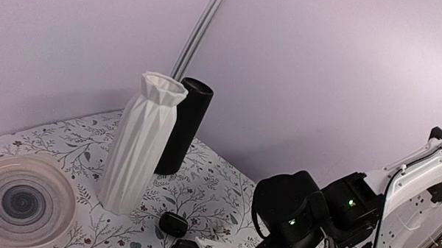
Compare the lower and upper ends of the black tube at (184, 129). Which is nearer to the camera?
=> the upper end
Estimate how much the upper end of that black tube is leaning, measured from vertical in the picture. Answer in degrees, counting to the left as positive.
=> -24
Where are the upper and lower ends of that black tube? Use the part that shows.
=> (205, 83) and (165, 176)
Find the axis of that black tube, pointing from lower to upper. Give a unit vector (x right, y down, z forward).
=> x=0.43, y=-0.84, z=-0.33
